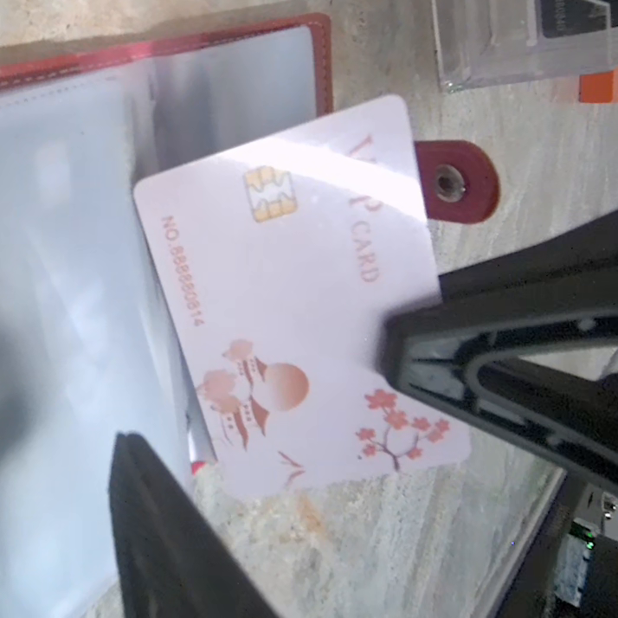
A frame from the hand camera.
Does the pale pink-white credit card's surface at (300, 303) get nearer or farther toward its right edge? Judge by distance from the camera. Farther
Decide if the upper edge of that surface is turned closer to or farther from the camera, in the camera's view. Closer
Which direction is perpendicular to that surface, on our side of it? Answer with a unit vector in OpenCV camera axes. (0.43, 0.48, -0.77)
